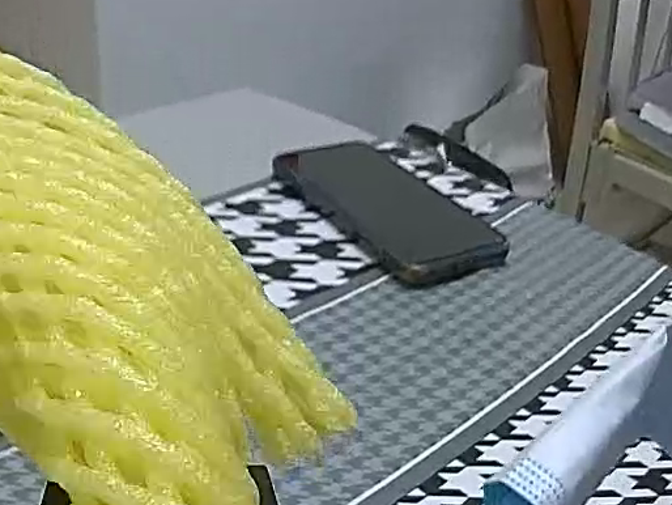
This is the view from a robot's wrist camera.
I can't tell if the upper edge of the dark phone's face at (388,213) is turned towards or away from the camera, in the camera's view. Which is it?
away from the camera

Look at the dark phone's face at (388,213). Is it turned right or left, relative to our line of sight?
right

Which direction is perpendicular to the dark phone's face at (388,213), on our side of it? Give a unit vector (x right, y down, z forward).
[0.08, -0.86, -0.50]

